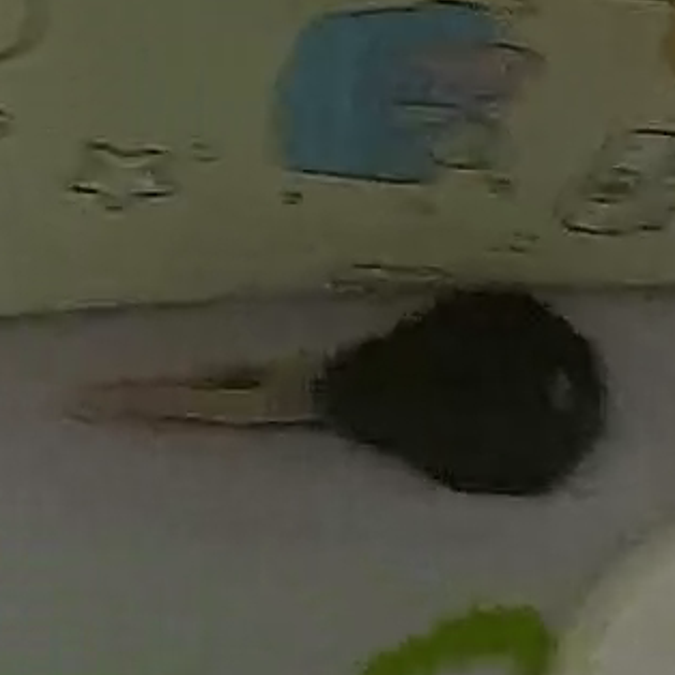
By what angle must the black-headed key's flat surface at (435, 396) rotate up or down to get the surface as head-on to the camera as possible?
turn it 25° down
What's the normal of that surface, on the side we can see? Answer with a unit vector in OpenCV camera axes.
[0.05, -0.46, -0.89]
